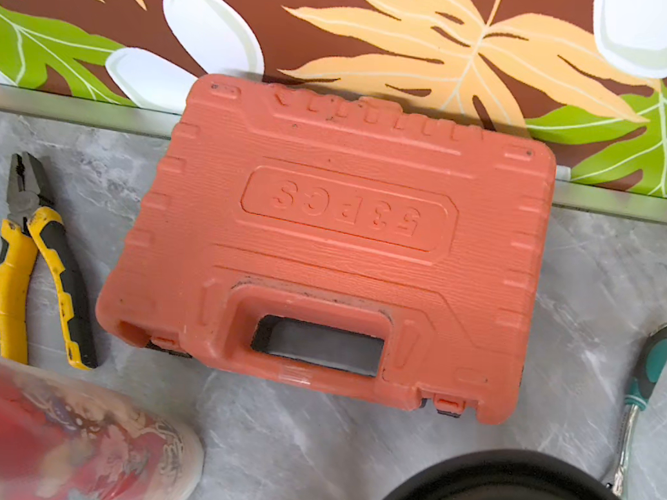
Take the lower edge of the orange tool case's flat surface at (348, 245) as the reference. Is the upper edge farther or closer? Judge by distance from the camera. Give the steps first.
Normal (right, down, forward): [-0.27, -0.45, -0.85]
Result: Farther
